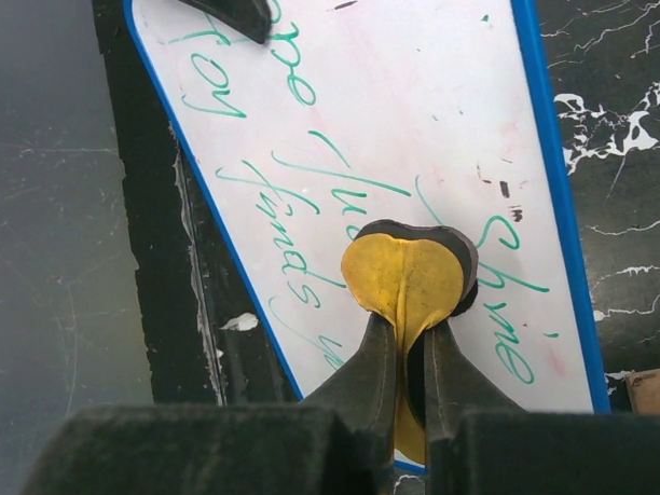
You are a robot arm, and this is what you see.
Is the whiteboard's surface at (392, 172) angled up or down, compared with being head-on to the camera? down
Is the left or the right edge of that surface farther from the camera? the left edge
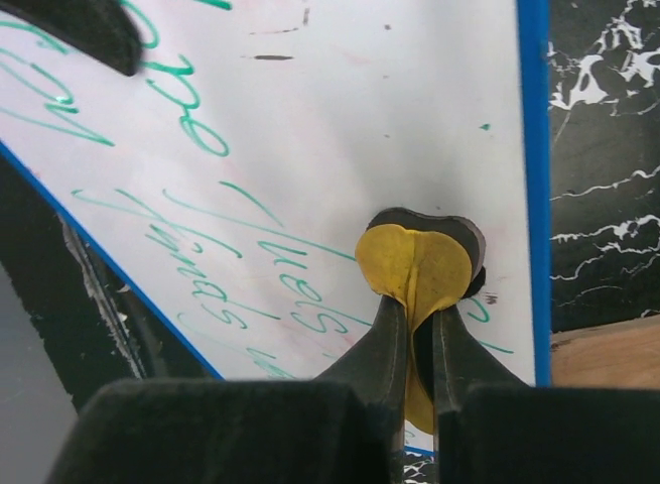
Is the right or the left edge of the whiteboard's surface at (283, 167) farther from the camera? the left edge
